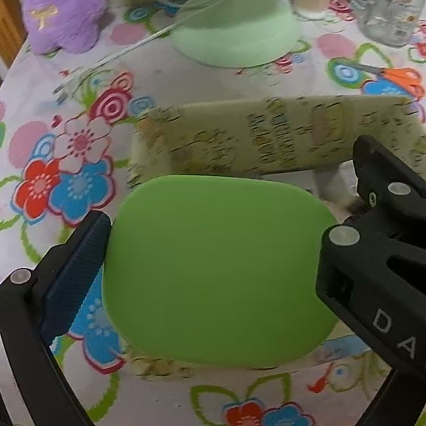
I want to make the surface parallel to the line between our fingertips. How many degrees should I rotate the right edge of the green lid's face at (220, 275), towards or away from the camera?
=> 0°
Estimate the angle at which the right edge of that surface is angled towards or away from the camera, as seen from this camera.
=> 0°
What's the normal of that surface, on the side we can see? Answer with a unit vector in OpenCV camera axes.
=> (-0.02, -0.19, -0.98)
